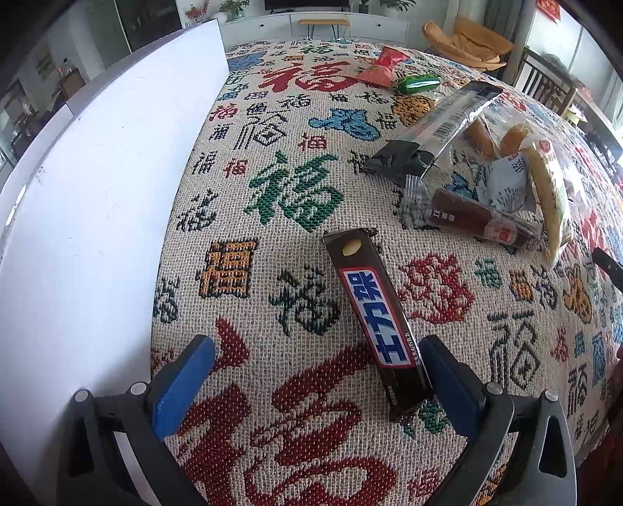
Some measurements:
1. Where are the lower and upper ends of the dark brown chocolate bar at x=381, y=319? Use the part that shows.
x=416, y=413 and x=341, y=226
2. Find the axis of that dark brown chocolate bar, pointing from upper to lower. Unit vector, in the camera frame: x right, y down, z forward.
(0.34, 0.88, -0.34)
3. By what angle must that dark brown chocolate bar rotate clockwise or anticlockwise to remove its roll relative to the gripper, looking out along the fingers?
Turn it clockwise by 24 deg
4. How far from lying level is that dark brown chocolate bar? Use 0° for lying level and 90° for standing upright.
6 deg
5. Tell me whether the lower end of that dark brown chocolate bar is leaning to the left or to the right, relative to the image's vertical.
To the right
